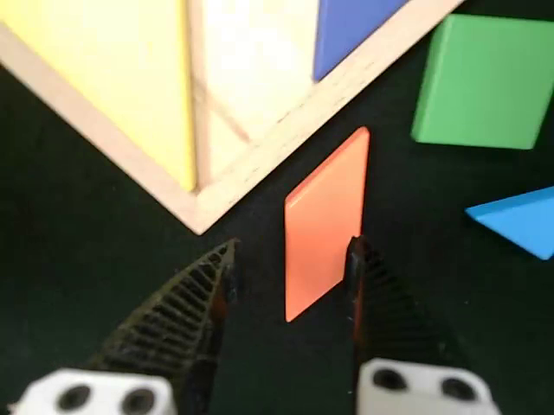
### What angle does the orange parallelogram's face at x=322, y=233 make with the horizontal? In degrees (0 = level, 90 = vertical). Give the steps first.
Normal (right, down, forward): [0.07, 0.45, -0.89]
Up: [0.03, 0.42, -0.91]
Result: 3°

